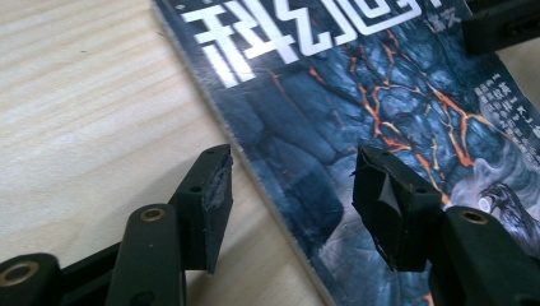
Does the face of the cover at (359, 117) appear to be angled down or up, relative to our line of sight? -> Up
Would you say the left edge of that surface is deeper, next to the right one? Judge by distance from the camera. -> No
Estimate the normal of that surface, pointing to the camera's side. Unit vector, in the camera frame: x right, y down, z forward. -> [0.28, -0.29, -0.92]
